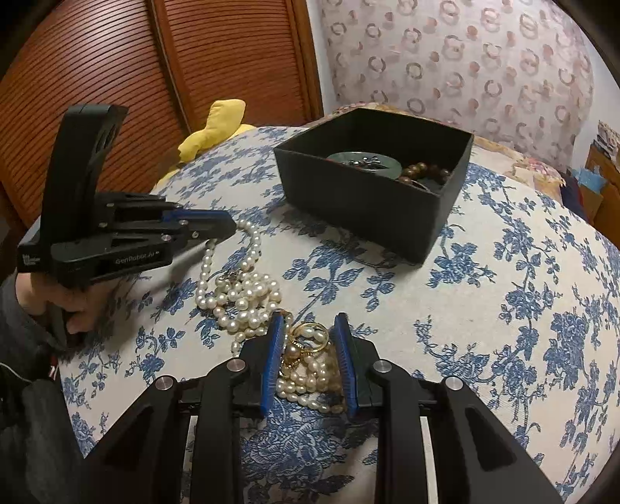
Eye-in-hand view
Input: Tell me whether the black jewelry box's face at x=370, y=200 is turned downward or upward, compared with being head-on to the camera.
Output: Downward
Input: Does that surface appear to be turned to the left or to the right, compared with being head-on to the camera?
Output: To the left
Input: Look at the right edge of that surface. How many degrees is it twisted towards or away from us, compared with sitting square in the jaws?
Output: Towards us by 41 degrees
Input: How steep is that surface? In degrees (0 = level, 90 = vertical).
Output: 89 degrees
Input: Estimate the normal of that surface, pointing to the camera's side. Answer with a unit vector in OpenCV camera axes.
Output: [-0.65, 0.64, -0.42]
